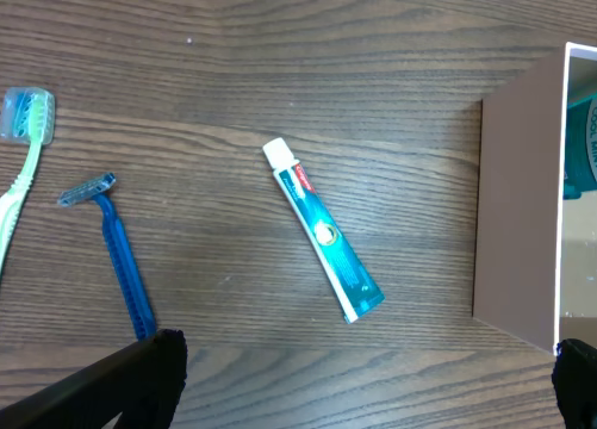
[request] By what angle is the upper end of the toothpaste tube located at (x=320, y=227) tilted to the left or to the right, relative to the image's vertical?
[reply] 29 degrees to the left
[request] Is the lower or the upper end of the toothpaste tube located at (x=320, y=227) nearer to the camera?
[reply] The upper end
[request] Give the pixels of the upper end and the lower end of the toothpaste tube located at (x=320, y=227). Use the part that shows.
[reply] (x=272, y=140) and (x=367, y=313)
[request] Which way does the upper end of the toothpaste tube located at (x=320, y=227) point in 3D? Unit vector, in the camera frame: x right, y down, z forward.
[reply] [-0.48, -0.87, -0.09]
